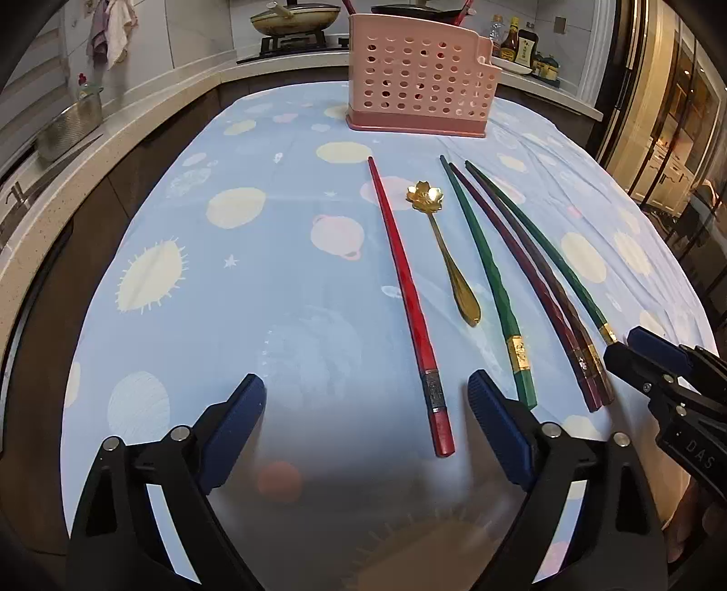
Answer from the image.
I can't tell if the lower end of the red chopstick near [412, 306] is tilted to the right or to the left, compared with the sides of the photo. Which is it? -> To the right
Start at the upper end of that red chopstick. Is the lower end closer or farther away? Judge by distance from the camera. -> Closer
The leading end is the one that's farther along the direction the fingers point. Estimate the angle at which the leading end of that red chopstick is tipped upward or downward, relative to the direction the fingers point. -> 39 deg upward
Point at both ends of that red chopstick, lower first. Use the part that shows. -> [446, 457] and [368, 156]
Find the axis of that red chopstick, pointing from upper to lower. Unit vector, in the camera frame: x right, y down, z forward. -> (0.12, 0.81, -0.57)
